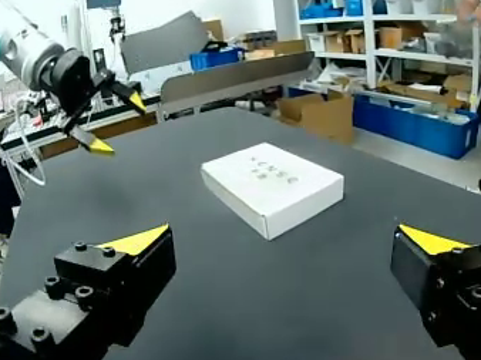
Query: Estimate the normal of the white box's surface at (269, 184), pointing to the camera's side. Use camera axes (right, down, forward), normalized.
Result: x=-0.16, y=-0.86, z=-0.48
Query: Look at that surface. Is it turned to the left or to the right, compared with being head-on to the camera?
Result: to the left
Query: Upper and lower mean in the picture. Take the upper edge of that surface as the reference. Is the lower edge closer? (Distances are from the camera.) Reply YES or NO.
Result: YES
